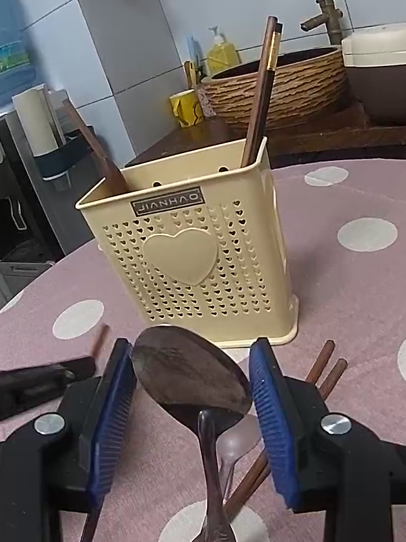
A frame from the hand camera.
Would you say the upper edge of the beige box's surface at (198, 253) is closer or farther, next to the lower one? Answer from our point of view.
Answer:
Closer
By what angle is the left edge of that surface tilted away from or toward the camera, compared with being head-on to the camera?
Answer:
15 deg away from the camera
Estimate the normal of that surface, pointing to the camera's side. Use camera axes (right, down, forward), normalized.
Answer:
x=-0.20, y=0.61, z=-0.76
